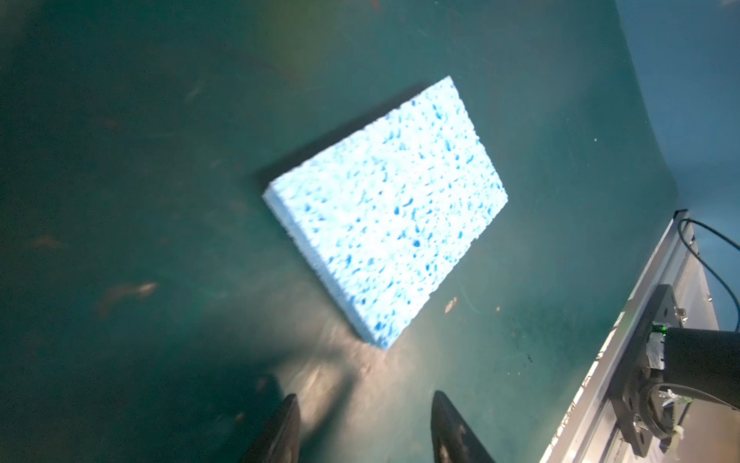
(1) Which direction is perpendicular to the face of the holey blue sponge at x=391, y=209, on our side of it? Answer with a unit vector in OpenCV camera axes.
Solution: x=0.50, y=-0.16, z=-0.85
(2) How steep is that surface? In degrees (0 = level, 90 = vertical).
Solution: 0°.
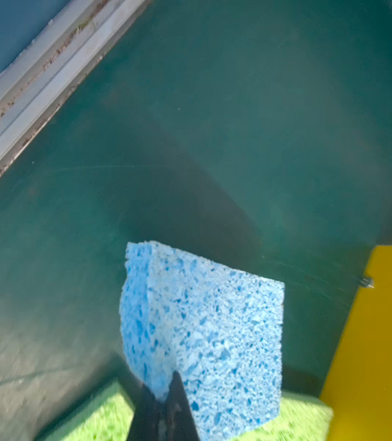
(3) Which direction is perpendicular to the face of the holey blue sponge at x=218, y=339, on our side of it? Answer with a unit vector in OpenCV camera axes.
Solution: x=0.68, y=-0.21, z=-0.70
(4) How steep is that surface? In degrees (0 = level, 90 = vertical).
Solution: 23°.
